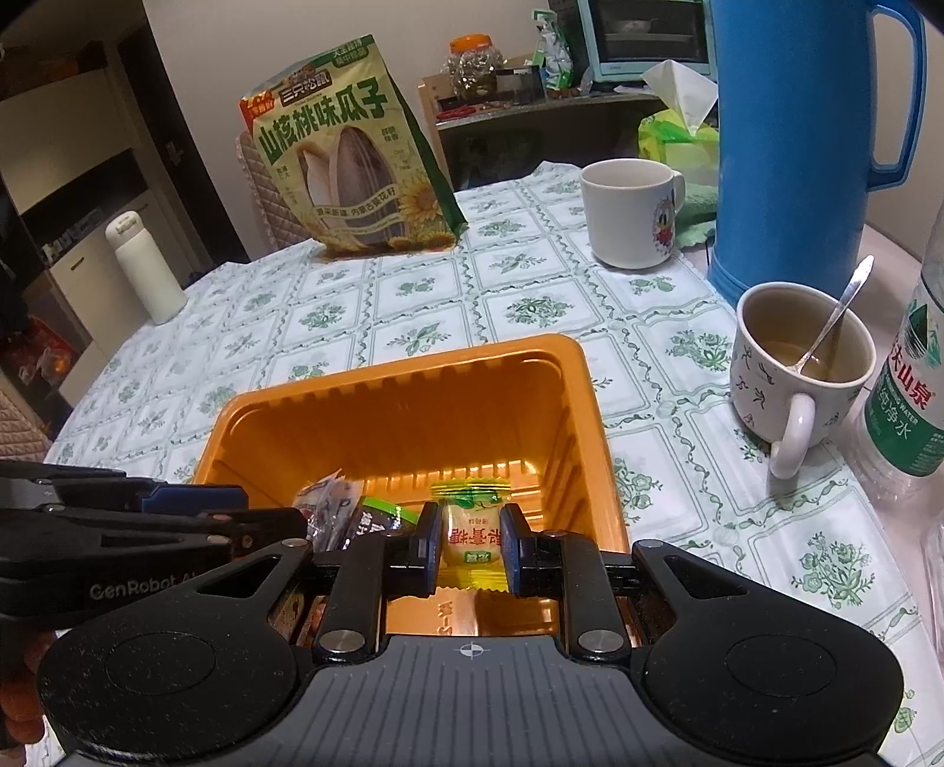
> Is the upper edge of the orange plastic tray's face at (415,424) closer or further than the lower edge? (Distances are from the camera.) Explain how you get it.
Normal (right, down, forward): [-0.04, 0.47, -0.88]
Result: closer
